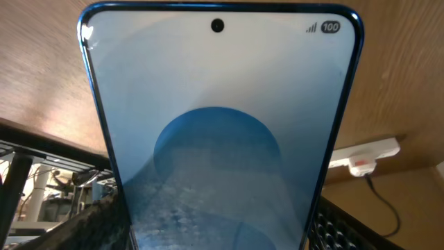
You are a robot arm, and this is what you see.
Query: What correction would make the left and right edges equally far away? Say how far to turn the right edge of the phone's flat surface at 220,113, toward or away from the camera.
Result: turn it 3° away from the camera
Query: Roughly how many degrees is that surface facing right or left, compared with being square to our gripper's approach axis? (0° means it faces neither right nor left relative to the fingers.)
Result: 2° left
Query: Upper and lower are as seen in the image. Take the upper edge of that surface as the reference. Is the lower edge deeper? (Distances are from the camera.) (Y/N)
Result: Y
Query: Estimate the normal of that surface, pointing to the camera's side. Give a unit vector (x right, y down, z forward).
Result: (-0.04, 0.43, -0.90)
